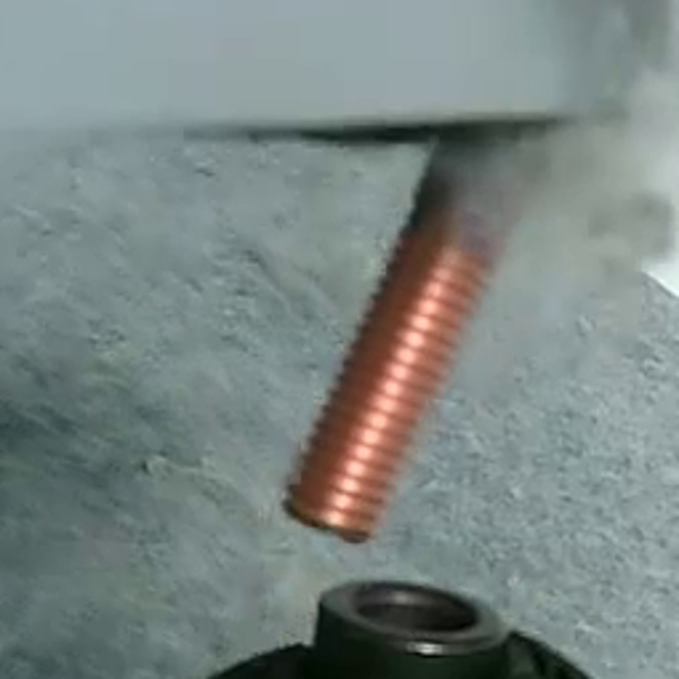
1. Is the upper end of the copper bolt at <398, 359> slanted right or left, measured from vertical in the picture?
Right
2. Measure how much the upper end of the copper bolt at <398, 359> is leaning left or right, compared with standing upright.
0 degrees
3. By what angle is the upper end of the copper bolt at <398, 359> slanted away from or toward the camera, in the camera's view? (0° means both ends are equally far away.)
Away by 5 degrees
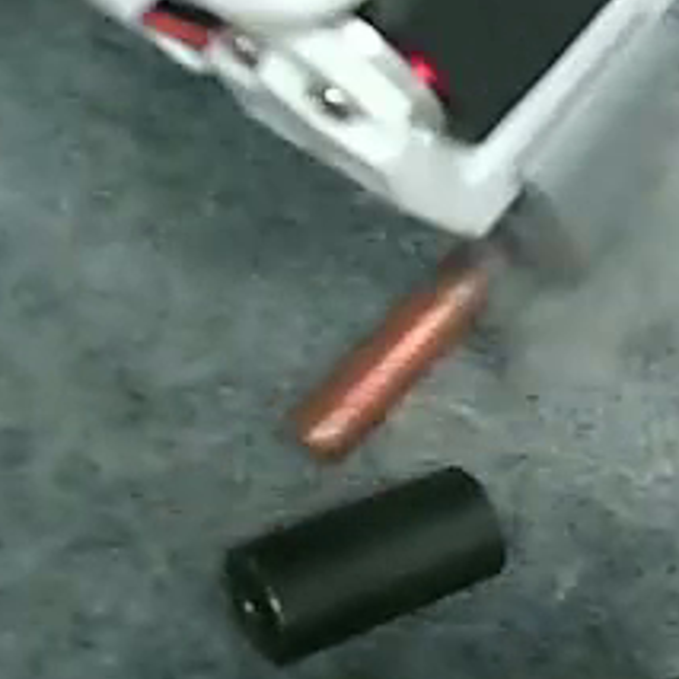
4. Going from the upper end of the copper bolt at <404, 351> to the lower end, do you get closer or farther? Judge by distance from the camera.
Closer
